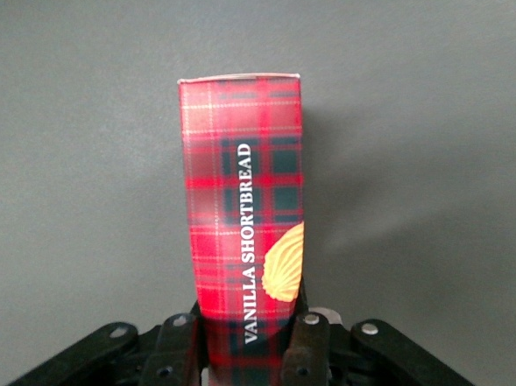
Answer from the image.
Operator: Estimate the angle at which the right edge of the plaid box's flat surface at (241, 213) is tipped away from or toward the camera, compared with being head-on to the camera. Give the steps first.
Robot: Normal (right, down, forward): (-0.06, 0.15, -0.99)
Result: Toward by 6 deg.
